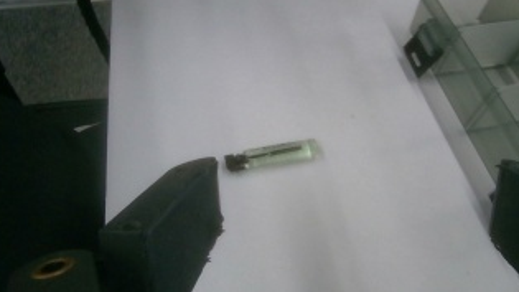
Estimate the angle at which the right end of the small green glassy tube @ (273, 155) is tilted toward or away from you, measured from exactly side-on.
Away from me by 8°.
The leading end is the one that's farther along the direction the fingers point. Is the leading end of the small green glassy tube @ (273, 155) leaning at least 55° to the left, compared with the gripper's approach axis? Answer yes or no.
No.
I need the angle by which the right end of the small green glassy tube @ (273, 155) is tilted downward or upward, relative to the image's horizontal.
Upward by 9°.
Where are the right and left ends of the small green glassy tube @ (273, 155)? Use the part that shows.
(318, 147) and (225, 163)
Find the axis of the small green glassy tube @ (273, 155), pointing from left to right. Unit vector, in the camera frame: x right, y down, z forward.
(0.98, -0.16, 0.10)
